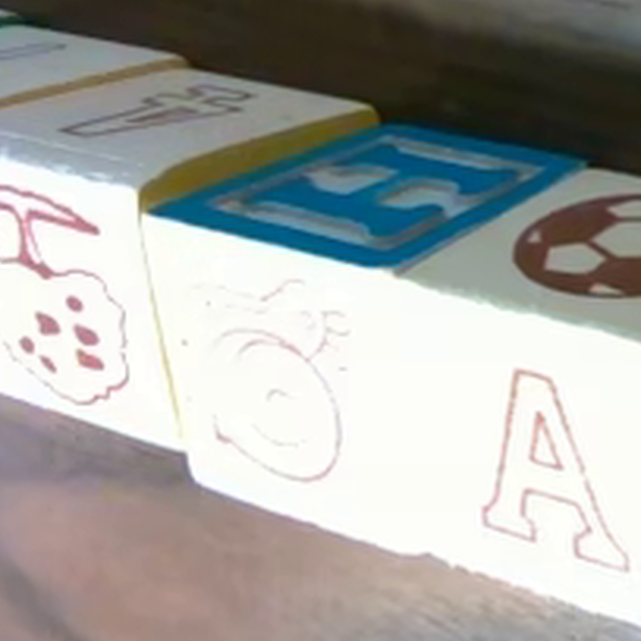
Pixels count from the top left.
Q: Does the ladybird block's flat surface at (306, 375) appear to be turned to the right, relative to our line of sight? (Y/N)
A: N
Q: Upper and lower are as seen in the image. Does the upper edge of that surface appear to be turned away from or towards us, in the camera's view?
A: towards us
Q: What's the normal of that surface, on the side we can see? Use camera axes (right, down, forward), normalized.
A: x=-0.71, y=0.39, z=-0.58
